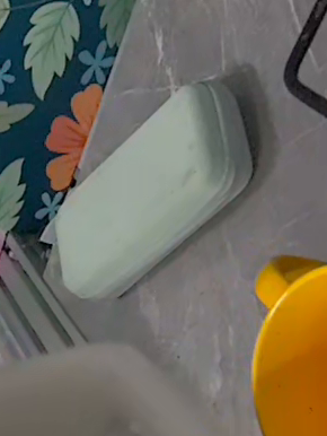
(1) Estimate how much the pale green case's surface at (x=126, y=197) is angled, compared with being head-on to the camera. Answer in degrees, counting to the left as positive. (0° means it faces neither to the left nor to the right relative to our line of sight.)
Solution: 53
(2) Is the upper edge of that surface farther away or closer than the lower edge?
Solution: Farther away.
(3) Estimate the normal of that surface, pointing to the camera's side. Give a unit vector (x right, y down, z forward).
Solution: [-0.76, -0.13, -0.64]
